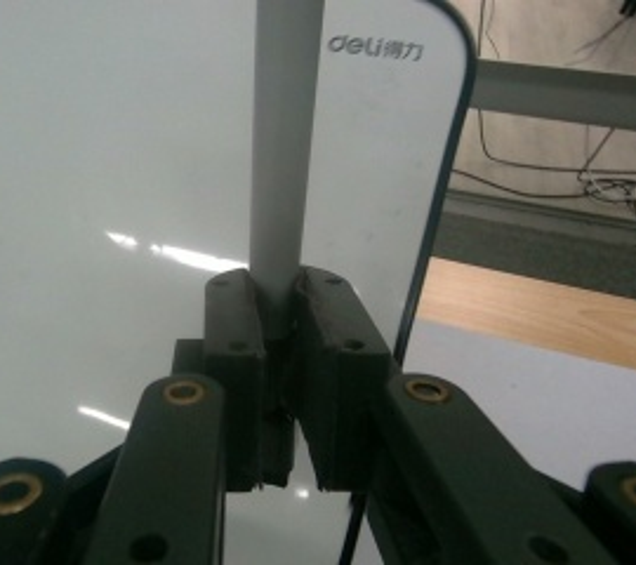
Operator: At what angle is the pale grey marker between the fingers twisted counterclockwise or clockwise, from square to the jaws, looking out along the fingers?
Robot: 0°.
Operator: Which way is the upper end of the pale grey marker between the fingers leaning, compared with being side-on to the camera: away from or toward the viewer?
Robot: Toward.
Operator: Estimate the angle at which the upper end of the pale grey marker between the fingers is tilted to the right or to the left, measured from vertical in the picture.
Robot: 3° right.
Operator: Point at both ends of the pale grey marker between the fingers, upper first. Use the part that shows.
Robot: (290, 0) and (271, 337)
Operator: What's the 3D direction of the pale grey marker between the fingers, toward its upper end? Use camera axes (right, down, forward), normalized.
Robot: (0.09, -0.87, -0.48)
